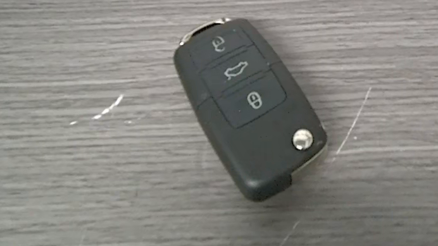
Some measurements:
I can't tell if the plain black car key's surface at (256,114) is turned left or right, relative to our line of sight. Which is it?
Left
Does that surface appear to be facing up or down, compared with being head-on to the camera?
Up
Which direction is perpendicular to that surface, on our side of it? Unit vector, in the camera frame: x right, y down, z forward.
x=-0.25, y=-0.40, z=-0.88
